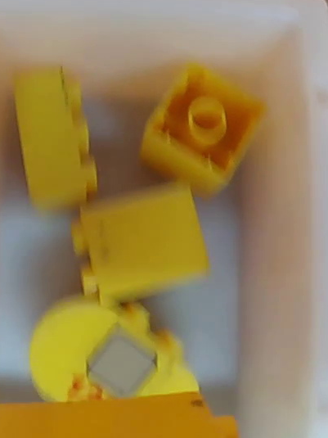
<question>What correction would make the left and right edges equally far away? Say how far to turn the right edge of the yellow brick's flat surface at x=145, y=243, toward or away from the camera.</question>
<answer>turn it 4° toward the camera</answer>
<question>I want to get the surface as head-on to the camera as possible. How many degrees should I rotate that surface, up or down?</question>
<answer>turn it 5° down</answer>
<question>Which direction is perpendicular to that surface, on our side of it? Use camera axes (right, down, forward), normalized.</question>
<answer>x=0.10, y=-0.13, z=-0.99</answer>
